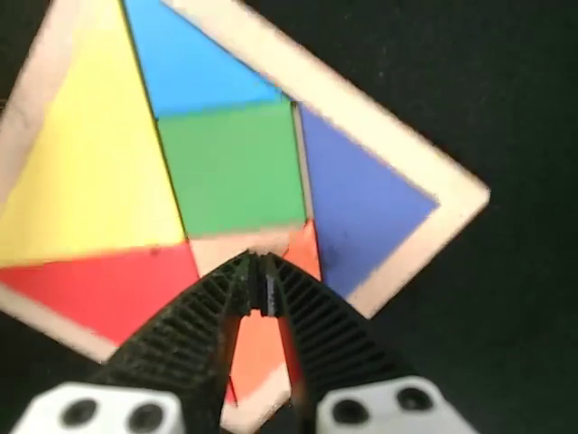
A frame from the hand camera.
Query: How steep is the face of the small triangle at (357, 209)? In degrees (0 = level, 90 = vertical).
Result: 2 degrees
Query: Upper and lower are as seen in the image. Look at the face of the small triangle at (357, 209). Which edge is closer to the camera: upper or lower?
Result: Upper
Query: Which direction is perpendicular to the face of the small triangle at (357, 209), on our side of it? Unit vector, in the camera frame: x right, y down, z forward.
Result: x=-0.02, y=0.37, z=-0.93
